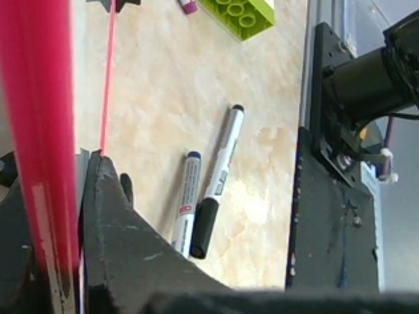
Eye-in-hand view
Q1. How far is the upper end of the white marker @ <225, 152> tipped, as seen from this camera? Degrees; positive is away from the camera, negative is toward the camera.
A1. 47

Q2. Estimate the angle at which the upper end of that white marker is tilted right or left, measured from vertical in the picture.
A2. Right by 15 deg

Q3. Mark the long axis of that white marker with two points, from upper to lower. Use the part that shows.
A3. <238, 105> and <212, 199>

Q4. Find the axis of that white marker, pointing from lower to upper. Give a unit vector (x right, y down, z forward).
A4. (0.20, -0.66, 0.72)

